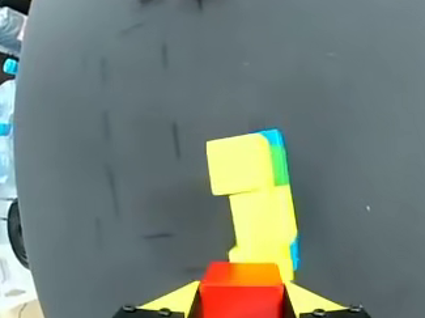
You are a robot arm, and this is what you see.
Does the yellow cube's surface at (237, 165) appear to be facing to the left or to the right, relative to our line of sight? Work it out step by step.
Normal (right, down, forward): [-0.34, -0.05, -0.94]
Result: Left
